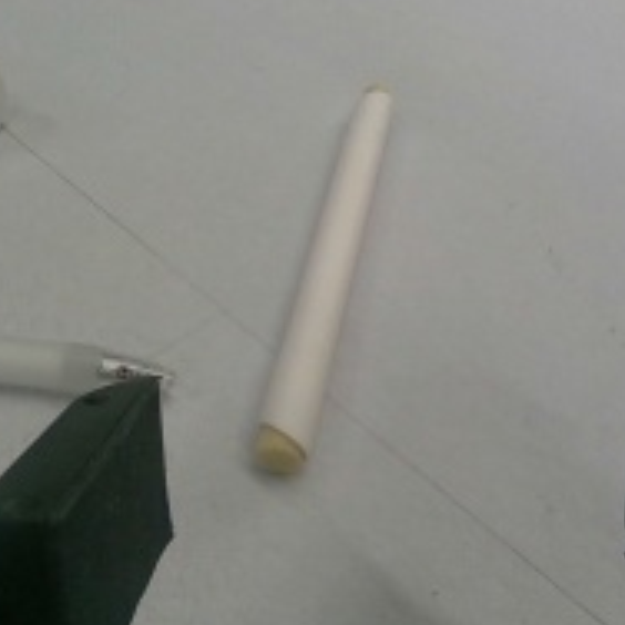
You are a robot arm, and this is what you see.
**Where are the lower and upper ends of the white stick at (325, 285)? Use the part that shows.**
(274, 472) and (379, 87)

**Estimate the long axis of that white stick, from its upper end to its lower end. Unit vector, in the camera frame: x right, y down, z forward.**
x=-0.19, y=0.68, z=-0.70

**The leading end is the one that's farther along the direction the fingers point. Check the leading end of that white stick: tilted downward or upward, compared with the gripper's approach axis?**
Up.

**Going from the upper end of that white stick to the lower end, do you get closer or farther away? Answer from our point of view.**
Closer.

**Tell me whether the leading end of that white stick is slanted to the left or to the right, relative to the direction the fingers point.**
Right.

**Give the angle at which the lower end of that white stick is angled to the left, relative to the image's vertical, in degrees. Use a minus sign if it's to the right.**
15

